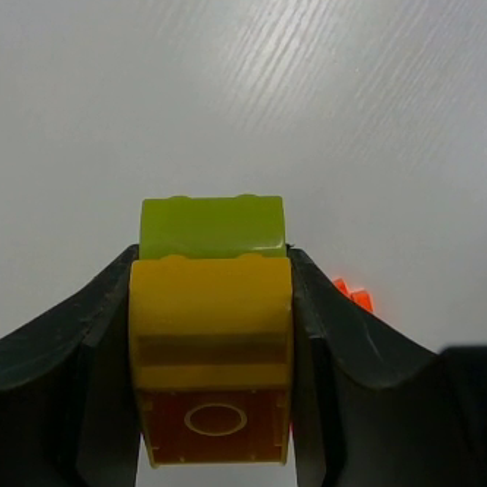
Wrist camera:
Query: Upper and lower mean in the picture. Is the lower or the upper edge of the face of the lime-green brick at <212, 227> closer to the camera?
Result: Lower.
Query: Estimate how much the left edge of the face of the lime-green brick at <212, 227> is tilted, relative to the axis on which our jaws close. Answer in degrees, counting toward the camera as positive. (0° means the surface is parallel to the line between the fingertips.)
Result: 1
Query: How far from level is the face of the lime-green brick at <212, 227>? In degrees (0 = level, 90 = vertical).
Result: 37 deg.
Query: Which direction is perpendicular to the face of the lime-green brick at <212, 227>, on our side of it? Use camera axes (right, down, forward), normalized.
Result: [0.01, -0.46, -0.89]
